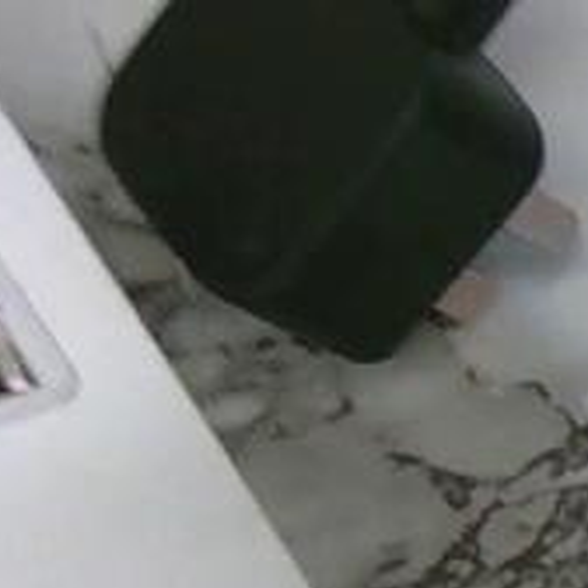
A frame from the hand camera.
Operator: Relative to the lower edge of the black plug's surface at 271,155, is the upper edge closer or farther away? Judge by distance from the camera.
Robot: Farther away.
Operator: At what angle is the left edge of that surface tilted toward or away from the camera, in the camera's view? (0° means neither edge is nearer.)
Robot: Away by 35 degrees.
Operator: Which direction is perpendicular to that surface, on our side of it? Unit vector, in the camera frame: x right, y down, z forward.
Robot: (-0.57, -0.14, -0.81)
